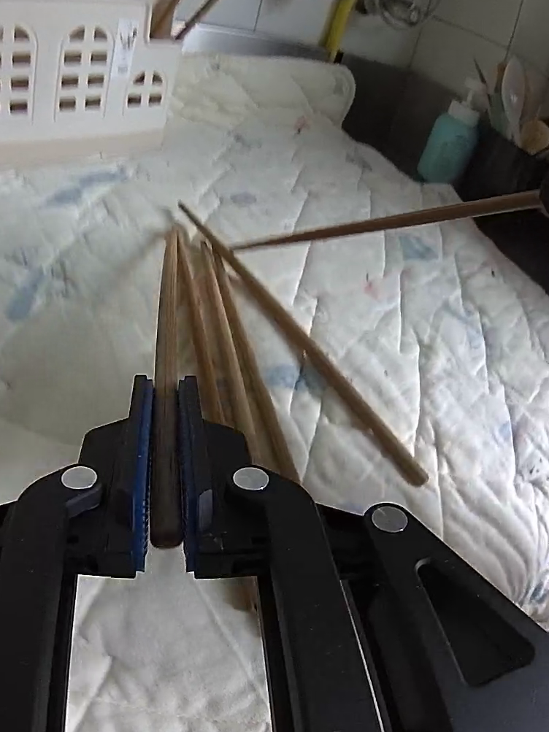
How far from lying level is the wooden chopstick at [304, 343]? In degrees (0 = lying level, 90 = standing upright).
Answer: 2 degrees
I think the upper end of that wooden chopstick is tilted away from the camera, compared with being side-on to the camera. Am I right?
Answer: Yes
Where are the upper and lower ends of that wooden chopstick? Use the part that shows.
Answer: [179, 203] and [422, 485]
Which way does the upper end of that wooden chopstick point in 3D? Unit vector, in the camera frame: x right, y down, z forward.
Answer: (-0.59, -0.73, 0.33)
